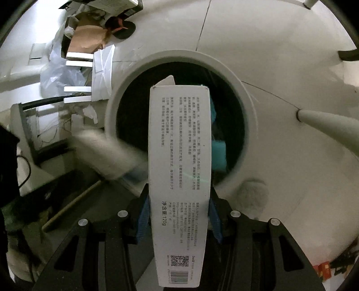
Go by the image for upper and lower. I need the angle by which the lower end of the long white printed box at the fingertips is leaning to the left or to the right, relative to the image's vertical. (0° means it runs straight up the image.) left by 2 degrees
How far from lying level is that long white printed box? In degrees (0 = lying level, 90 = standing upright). 17 degrees
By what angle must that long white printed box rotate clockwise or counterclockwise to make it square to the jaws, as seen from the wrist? turn it CCW by 1 degree
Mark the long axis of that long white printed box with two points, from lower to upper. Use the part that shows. (177, 287) and (182, 85)
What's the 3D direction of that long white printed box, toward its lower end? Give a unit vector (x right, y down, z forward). (-0.02, 1.00, -0.02)
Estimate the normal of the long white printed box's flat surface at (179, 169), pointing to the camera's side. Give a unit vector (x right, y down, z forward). (-0.01, -0.02, -1.00)
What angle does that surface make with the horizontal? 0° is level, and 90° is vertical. 26 degrees
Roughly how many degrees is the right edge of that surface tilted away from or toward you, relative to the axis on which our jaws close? toward by 1 degree
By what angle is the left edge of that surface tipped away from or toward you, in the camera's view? away by 1 degree
